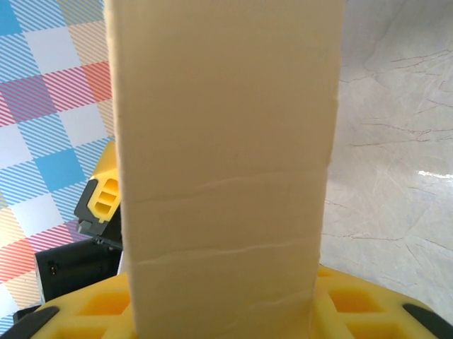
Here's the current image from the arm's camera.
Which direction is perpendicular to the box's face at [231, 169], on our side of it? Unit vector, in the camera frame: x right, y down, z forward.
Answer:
[0.18, 0.17, -0.97]
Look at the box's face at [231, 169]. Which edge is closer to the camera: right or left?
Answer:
The left edge.
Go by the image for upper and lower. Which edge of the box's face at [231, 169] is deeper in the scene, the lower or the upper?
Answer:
The lower edge.
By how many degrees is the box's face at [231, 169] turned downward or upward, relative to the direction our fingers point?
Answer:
16° upward.
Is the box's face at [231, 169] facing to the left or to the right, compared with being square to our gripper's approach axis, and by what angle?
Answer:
11° to the right.
